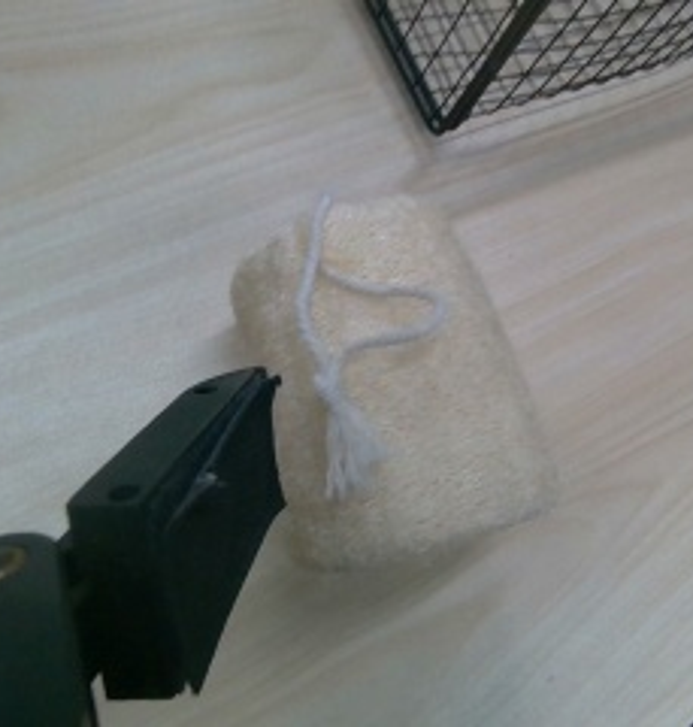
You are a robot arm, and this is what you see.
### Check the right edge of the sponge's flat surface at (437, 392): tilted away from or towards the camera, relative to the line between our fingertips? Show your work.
Normal (right, down, forward): x=0.26, y=-0.27, z=-0.93
Line between the fingertips: x=0.99, y=0.00, z=-0.15
Result: away

